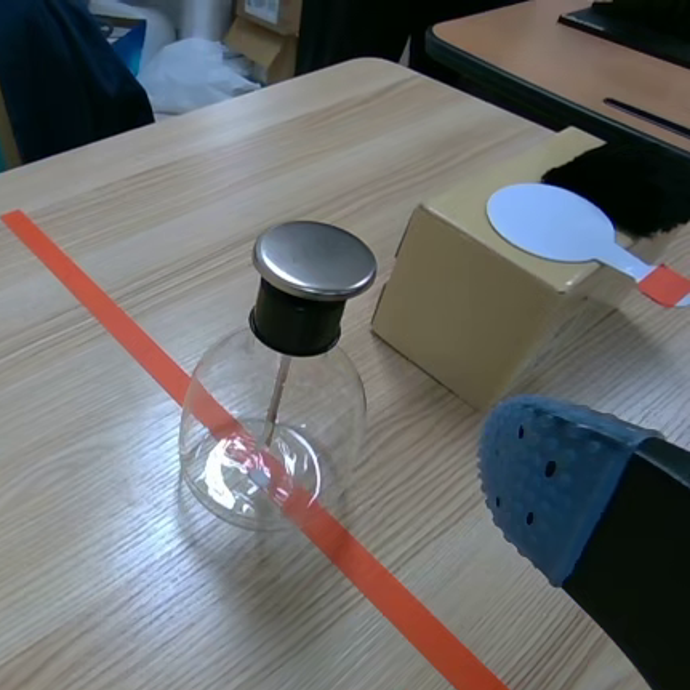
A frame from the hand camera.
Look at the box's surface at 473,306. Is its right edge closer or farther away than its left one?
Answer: closer
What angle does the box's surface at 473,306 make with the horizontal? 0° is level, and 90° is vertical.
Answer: 88°
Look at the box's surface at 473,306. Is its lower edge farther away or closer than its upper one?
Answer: farther away
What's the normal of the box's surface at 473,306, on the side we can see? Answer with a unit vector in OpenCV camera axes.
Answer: [-0.63, 0.41, -0.66]
